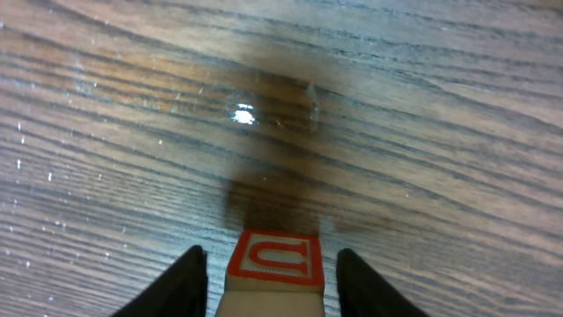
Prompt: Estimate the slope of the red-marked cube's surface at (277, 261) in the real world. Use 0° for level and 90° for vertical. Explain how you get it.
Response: Normal (right, down, forward): [0.11, -0.96, -0.25]
Up: [-0.05, 0.22, -0.97]
Result: 88 degrees

